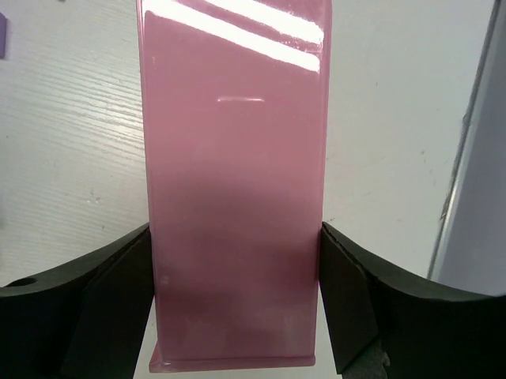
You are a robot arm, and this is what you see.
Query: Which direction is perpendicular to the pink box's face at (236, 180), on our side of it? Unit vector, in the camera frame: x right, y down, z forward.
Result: x=0.07, y=0.18, z=-0.98
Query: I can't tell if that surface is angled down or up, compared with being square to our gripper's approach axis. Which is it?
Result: up
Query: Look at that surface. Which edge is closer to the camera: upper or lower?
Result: upper
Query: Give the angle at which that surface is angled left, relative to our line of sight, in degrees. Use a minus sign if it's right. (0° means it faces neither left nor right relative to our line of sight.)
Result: -1
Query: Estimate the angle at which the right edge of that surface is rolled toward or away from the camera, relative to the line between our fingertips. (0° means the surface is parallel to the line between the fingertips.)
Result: 4 degrees away
